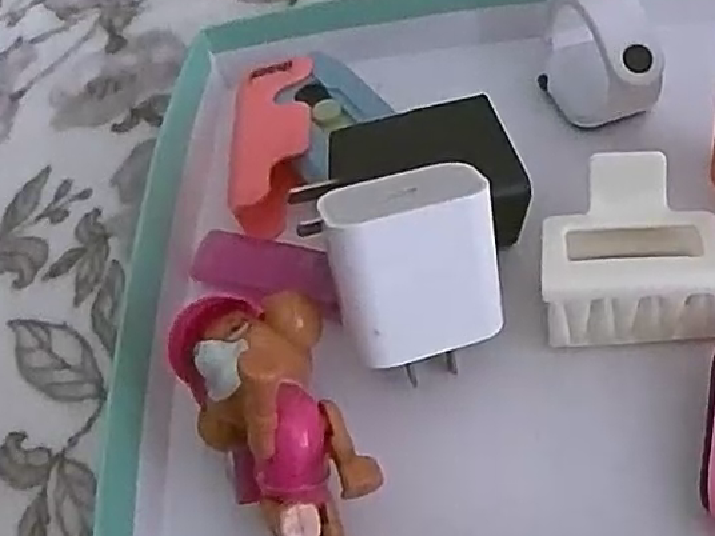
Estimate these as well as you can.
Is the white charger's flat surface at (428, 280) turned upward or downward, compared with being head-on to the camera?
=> downward
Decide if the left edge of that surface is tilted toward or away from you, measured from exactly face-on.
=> toward me
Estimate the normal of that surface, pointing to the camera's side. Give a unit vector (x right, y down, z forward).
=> x=0.23, y=0.39, z=-0.89
